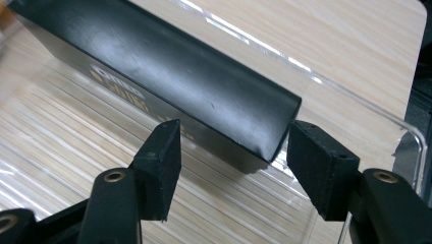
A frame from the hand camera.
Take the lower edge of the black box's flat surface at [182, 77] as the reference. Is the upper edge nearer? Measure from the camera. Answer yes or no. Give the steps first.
Normal (right, down, forward): [0.07, -0.29, -0.95]
Result: No
